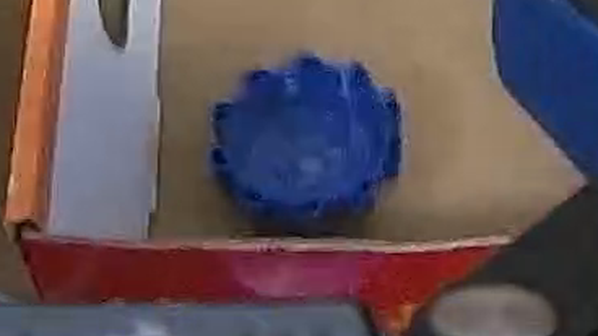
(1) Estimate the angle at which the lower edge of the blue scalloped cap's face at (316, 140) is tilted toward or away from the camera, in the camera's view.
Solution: Toward by 30°
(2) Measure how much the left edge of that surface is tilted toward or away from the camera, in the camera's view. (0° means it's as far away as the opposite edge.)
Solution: Toward by 1°
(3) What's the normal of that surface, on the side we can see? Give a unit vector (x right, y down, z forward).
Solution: [0.00, -0.48, -0.88]
